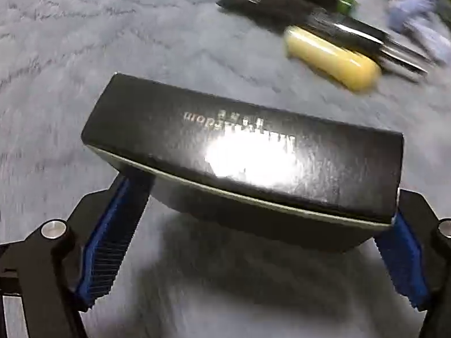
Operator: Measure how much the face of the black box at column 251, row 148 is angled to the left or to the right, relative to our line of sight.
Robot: To the left by 3°
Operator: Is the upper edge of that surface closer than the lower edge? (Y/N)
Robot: N
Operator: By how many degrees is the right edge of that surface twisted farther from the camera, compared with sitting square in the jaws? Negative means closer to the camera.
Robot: -4
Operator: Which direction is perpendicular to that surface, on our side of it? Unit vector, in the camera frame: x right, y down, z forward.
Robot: [-0.12, -0.30, -0.95]
